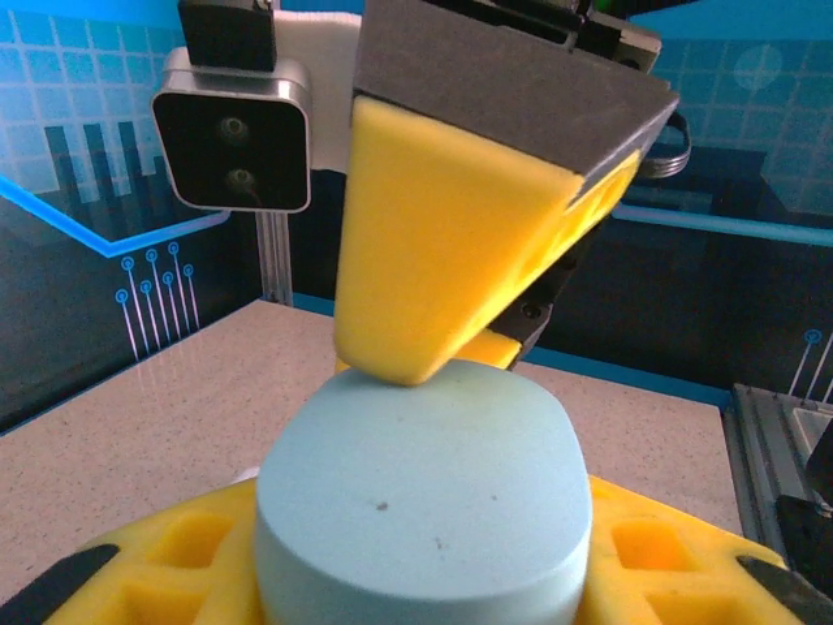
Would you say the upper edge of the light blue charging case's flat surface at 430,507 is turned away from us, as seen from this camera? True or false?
True
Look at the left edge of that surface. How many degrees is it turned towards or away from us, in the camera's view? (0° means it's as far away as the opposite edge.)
6° towards us
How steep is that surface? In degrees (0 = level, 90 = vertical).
3°
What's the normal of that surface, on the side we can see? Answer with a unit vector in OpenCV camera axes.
(0.06, -0.92, -0.38)
